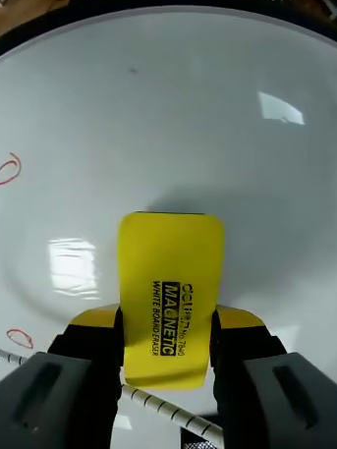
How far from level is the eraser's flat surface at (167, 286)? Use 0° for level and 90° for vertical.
4°
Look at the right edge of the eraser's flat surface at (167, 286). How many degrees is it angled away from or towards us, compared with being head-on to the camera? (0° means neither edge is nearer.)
0°
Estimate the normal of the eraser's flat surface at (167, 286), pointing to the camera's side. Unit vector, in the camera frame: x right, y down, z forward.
x=0.00, y=0.02, z=-1.00
